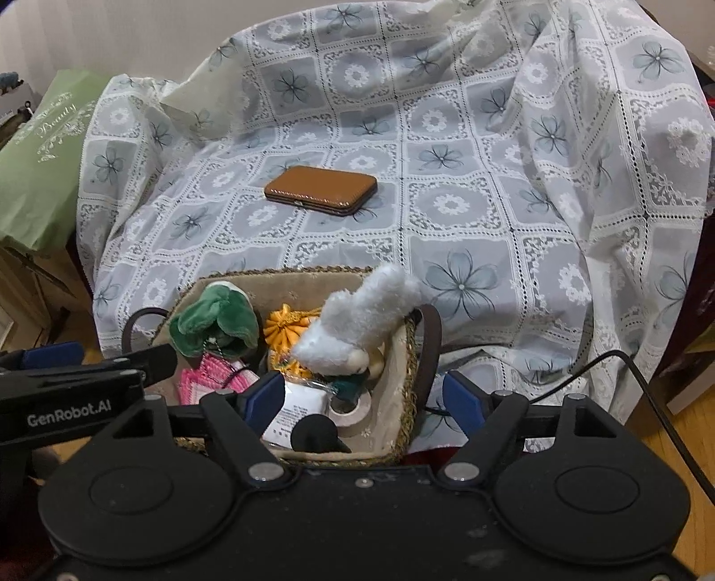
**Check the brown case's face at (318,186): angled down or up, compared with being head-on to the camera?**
Up

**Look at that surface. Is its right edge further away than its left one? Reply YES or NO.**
NO

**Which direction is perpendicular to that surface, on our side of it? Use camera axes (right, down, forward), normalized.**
[-0.18, -0.63, -0.76]

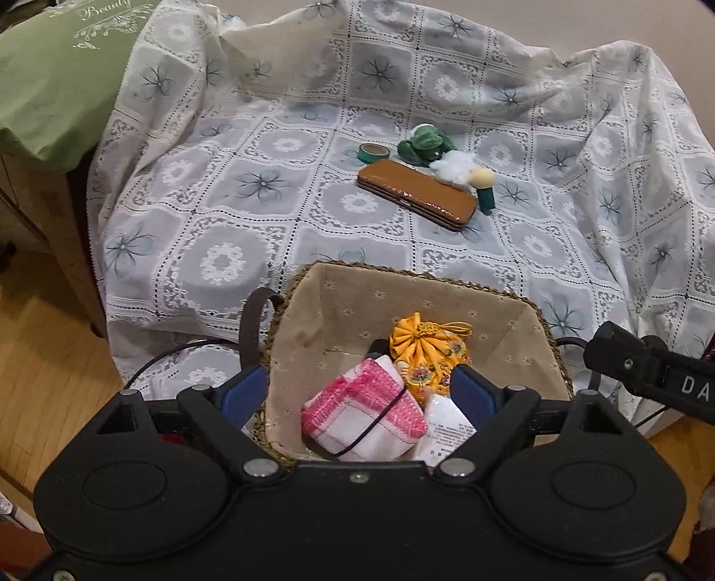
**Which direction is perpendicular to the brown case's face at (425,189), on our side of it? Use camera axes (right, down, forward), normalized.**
[0.11, -0.64, -0.76]

